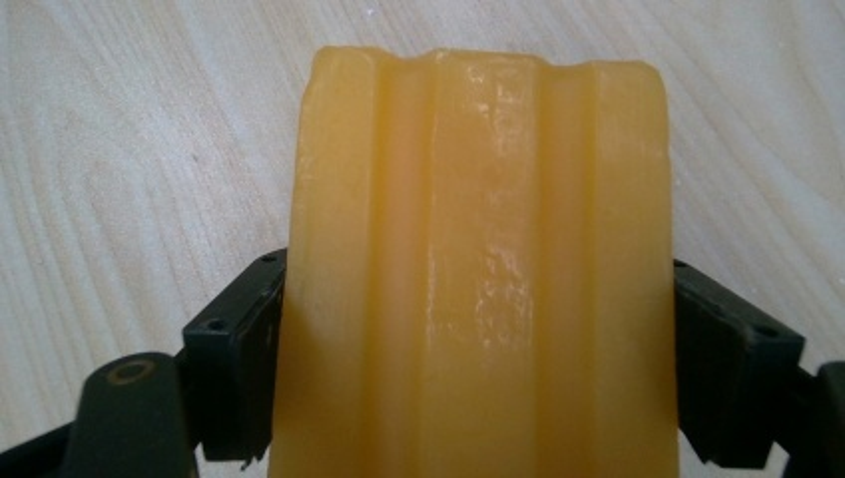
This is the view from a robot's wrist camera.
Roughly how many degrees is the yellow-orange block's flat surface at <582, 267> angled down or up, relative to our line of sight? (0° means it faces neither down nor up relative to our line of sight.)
up by 3°
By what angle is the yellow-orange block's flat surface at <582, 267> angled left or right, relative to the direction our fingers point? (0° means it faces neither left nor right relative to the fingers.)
left by 1°
